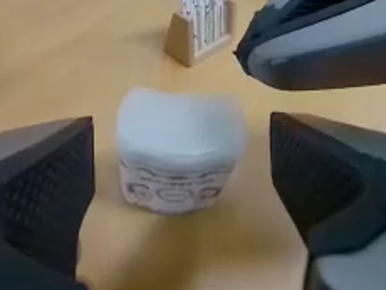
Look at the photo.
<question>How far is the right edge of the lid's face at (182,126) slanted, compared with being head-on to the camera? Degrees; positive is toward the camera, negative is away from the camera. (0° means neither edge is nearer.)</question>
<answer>-8</answer>
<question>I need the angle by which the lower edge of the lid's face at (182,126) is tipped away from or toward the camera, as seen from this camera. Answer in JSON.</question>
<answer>{"direction": "toward", "degrees": 33}</answer>
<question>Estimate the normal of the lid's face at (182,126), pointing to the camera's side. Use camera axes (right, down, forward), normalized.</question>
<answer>(0.15, -0.48, -0.86)</answer>
